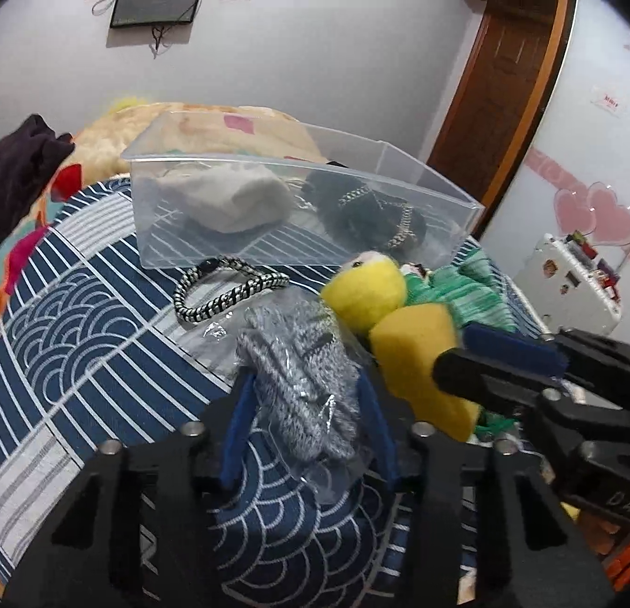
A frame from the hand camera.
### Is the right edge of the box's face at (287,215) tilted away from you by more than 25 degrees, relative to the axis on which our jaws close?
Nope

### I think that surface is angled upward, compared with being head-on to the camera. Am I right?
Nope

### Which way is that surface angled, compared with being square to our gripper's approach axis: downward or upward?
Downward

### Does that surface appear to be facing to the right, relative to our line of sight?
Yep

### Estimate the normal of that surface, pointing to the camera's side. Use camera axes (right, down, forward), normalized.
[0.29, 0.75, -0.60]

